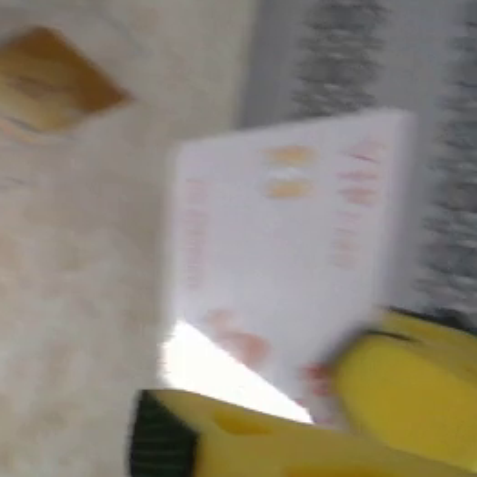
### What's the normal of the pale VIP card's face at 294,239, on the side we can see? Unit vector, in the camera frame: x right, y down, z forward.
x=0.26, y=0.44, z=-0.86

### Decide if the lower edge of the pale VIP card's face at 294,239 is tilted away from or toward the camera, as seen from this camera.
Away from the camera

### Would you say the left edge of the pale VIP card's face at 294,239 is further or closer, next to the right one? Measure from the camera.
Closer

